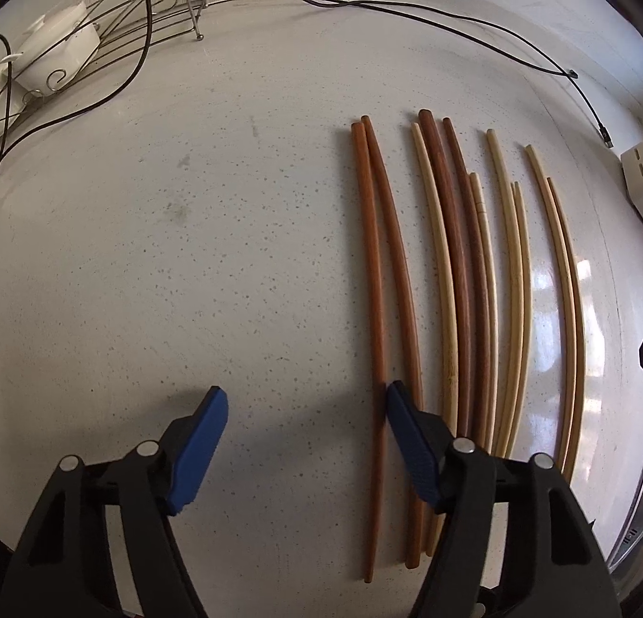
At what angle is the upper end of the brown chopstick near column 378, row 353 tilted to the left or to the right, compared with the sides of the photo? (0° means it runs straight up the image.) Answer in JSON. {"direction": "left", "degrees": 2}
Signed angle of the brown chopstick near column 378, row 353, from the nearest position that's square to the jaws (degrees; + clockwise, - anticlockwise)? -2
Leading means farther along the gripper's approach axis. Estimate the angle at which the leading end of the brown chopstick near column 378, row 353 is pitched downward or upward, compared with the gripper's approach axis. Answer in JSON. {"direction": "up", "degrees": 71}
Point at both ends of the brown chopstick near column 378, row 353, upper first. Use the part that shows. column 356, row 122 and column 368, row 582
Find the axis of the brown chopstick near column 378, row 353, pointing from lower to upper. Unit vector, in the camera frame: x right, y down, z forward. x=-0.04, y=-0.99, z=0.10
